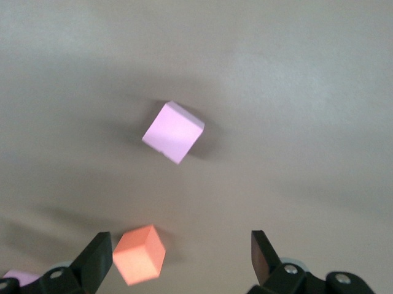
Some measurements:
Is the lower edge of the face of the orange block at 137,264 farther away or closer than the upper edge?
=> Farther away.
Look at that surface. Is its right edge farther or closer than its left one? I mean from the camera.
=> Closer.
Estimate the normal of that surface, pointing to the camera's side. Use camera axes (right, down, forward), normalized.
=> [-0.08, 0.27, -0.96]
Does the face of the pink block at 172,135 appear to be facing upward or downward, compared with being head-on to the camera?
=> Down.
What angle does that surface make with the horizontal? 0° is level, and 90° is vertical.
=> 1 degree.
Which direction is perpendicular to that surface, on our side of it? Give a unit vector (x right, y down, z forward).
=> [-0.04, 0.26, -0.97]
